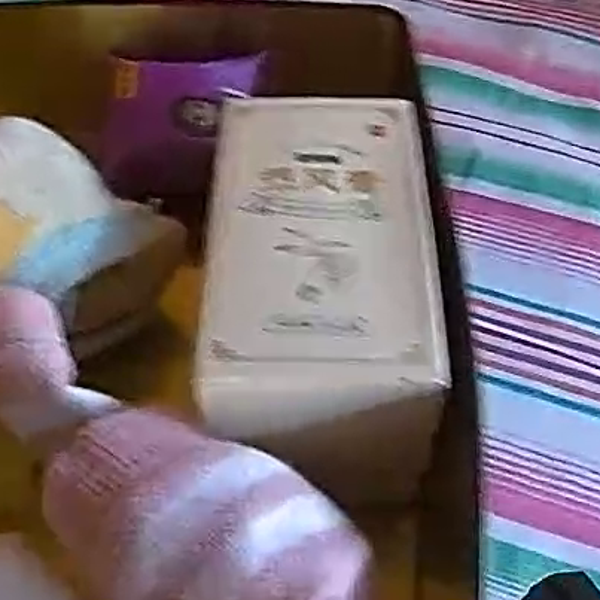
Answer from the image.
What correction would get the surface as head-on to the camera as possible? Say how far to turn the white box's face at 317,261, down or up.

Turn it down by 45 degrees

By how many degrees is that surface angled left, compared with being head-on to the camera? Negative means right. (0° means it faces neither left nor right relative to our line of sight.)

-2

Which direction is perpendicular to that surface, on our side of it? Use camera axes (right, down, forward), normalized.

(0.02, -0.67, -0.74)

